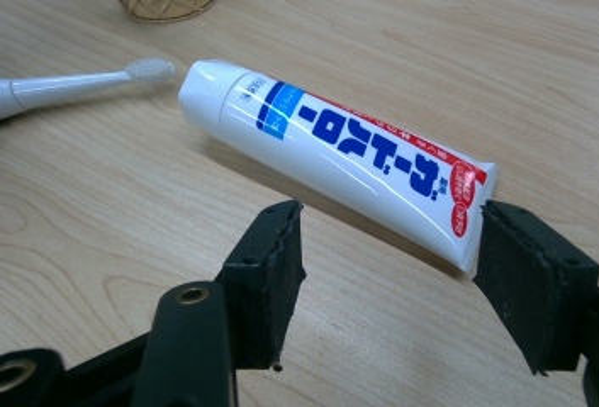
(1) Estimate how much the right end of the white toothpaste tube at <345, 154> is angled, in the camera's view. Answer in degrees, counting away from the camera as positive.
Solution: -11
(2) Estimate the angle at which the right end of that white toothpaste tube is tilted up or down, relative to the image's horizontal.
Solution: 26° down.
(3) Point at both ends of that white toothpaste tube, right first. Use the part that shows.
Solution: <492, 225> and <186, 78>
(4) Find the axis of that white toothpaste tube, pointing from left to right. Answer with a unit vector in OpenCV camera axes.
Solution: (0.87, 0.44, -0.21)
